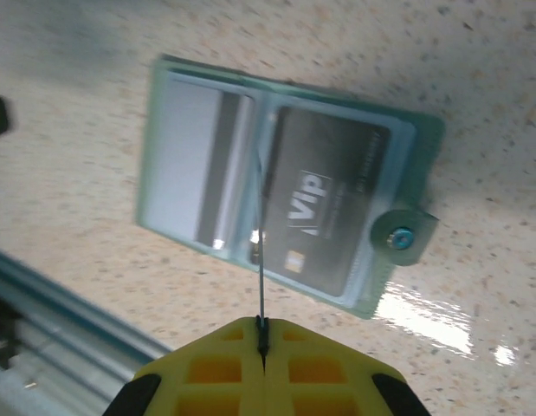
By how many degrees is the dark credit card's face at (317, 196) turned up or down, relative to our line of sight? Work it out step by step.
Normal (right, down, forward): (-0.36, 0.20, -0.91)
Result: down by 10°
